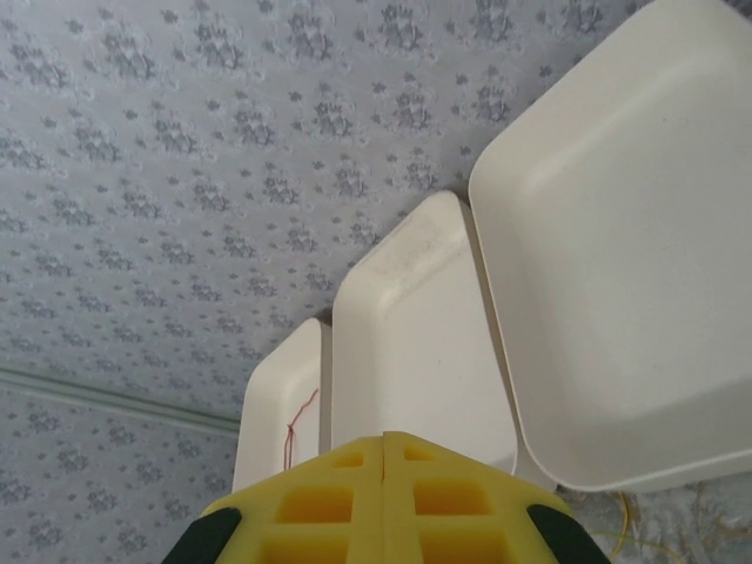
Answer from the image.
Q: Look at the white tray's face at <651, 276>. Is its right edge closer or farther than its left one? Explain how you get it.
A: Normal (right, down, forward): [-0.79, -0.36, -0.50]
Result: closer
